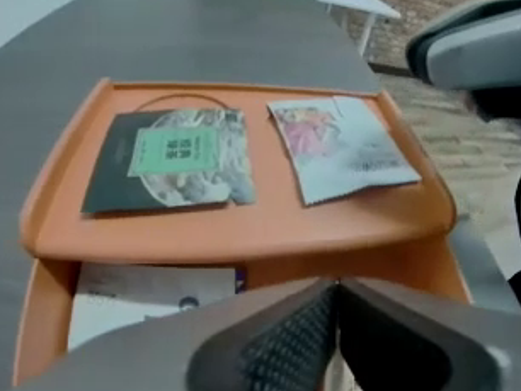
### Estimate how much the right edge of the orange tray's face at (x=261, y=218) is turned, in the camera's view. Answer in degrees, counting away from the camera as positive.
2

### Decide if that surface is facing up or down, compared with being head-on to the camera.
Up.

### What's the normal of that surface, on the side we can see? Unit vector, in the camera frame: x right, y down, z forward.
(0.04, -0.49, -0.87)

